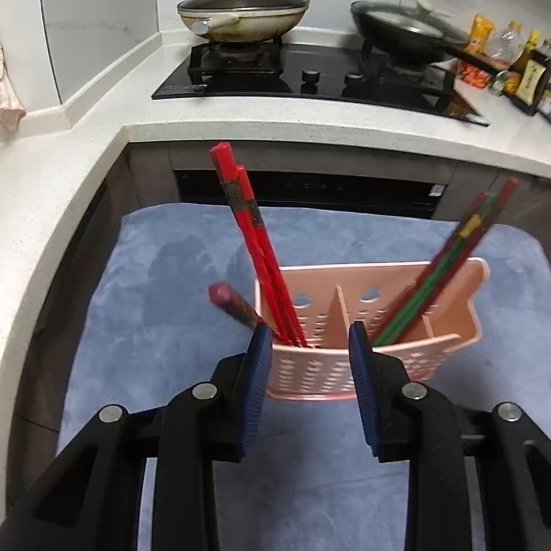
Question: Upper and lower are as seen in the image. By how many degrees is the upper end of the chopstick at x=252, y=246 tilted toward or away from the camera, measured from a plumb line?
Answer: 21° away

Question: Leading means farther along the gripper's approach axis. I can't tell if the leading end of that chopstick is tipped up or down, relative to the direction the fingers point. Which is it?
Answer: down

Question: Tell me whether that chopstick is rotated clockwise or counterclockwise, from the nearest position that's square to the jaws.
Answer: counterclockwise

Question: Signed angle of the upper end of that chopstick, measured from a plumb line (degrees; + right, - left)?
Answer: -16

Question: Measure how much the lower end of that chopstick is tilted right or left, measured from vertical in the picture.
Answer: 19° right

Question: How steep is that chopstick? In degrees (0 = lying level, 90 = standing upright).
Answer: 64°

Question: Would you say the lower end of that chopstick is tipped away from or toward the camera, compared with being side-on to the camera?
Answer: away

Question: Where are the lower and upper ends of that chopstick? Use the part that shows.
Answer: x=290, y=346 and x=218, y=143

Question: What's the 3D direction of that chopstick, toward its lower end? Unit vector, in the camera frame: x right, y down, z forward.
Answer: [0.26, 0.78, 0.57]

